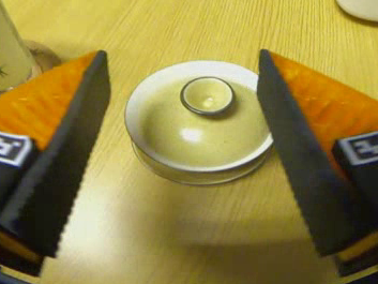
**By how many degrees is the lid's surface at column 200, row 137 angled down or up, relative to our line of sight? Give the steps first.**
Normal (right, down, forward): [-0.06, -0.21, -0.98]
Result: 13° up

